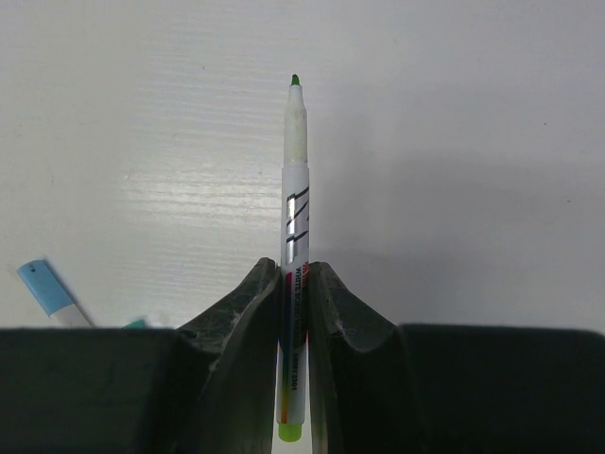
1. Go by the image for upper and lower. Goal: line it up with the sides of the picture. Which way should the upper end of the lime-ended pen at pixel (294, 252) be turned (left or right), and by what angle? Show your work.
Ends: upper (296, 75); lower (291, 441)
Result: Turn it 1° left.
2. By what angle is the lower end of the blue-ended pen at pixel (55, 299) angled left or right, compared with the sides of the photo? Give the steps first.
Ends: lower (82, 332); upper (26, 263)
Result: 39° right.
